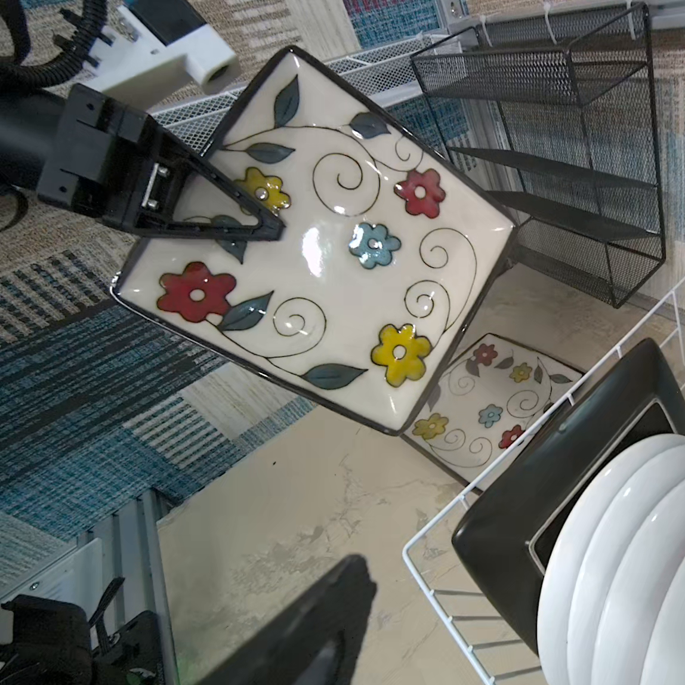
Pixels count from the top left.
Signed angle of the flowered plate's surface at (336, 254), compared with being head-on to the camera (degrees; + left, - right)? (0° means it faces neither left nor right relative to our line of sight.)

9

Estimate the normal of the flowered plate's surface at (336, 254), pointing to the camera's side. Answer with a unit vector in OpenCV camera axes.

(-0.15, 0.01, -0.99)

